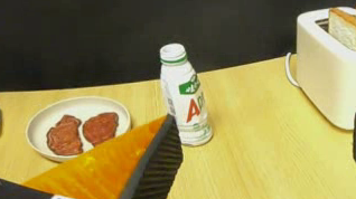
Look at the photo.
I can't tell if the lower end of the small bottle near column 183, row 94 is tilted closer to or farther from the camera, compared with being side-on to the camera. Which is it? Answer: Farther from the camera
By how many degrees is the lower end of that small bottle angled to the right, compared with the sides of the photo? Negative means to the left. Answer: 18
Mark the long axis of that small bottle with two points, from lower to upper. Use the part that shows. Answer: column 200, row 144 and column 168, row 44
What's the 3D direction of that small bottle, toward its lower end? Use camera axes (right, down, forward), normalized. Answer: [0.23, 0.85, 0.48]
